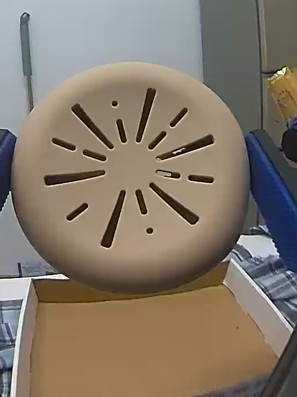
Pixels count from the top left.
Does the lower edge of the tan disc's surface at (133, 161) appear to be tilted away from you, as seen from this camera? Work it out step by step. Normal (right, down, forward): [0.05, -0.18, -0.98]
Result: no
